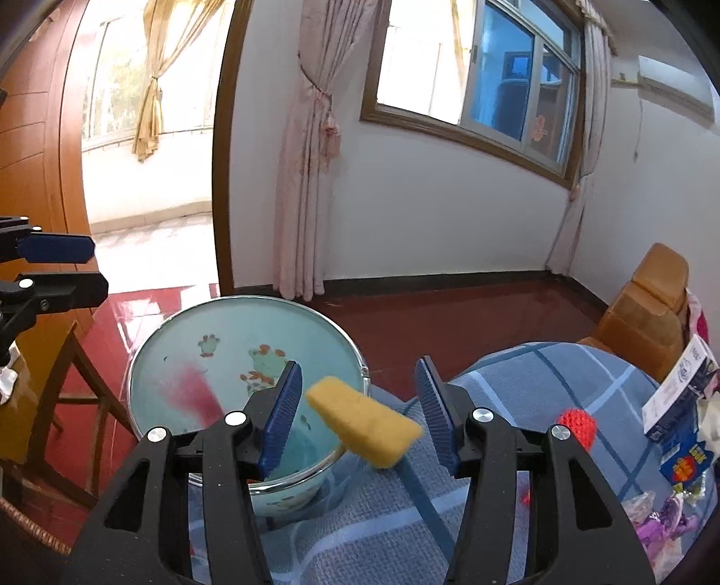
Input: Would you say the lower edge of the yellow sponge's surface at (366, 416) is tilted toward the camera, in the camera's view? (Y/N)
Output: Y
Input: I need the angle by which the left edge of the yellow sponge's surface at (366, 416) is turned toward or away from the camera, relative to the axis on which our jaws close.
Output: Away from the camera by 1°
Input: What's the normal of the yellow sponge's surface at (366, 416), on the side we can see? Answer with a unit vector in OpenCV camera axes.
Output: x=-0.01, y=-0.88, z=-0.48
